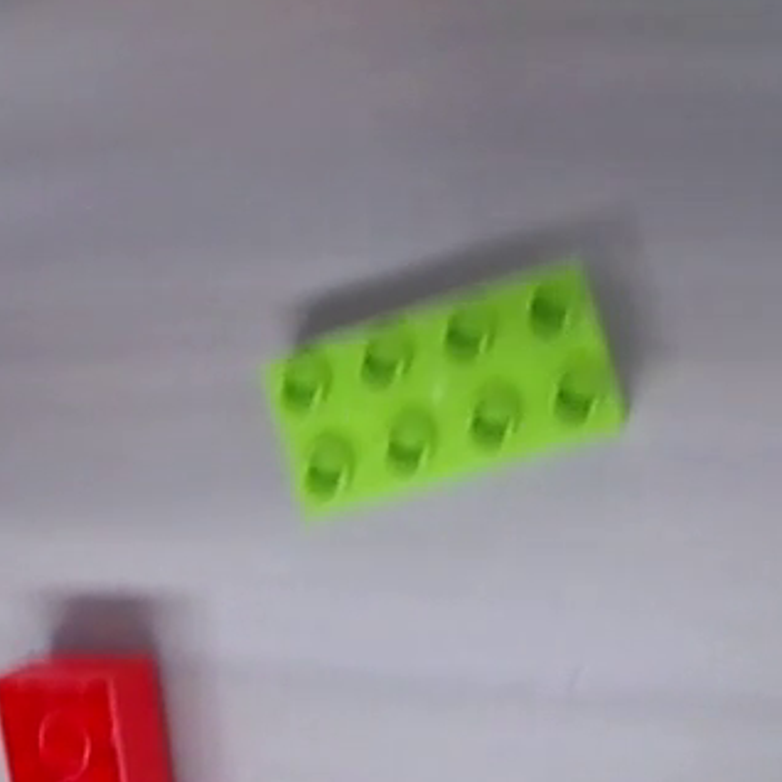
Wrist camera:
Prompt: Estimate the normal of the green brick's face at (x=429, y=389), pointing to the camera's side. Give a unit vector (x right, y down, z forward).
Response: x=-0.24, y=0.02, z=-0.97

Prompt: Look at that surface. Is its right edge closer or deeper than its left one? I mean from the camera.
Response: Closer

